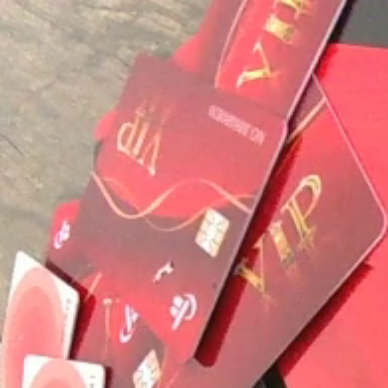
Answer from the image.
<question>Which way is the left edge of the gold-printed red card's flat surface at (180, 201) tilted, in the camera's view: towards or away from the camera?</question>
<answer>away from the camera</answer>
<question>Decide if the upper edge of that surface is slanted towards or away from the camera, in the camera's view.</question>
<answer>away from the camera</answer>
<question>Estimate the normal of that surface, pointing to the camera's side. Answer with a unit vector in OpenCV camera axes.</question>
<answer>[-0.85, -0.31, -0.43]</answer>
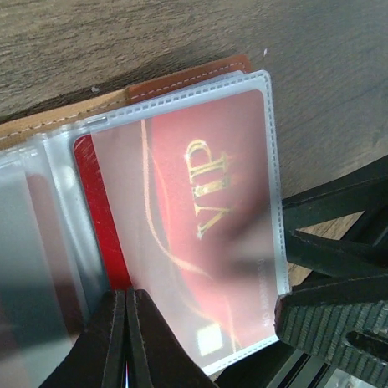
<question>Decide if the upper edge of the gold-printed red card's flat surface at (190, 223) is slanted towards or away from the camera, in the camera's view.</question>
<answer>towards the camera</answer>
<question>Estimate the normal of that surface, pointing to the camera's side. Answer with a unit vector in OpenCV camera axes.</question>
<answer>[0.52, 0.24, -0.82]</answer>
